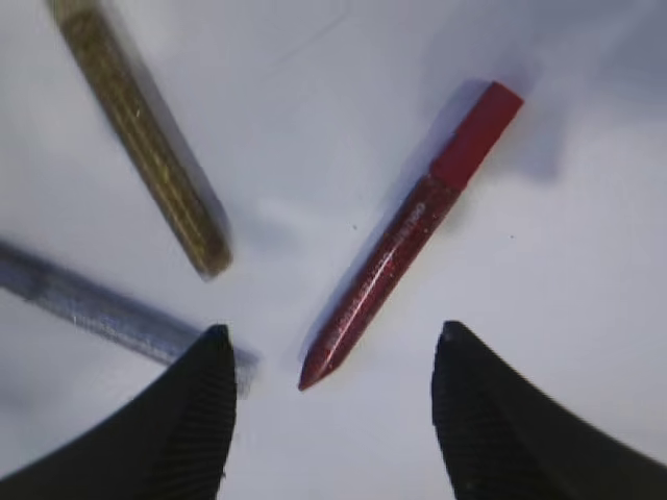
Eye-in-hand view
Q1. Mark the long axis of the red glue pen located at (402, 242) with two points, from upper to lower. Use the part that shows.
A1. (509, 90) and (300, 389)

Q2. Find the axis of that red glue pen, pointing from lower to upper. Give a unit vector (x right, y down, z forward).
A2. (0.48, -0.76, -0.44)

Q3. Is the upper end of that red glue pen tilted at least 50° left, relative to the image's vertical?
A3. no

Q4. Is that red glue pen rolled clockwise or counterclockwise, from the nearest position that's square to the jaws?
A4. clockwise

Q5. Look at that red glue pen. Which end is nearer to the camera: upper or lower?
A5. the upper end

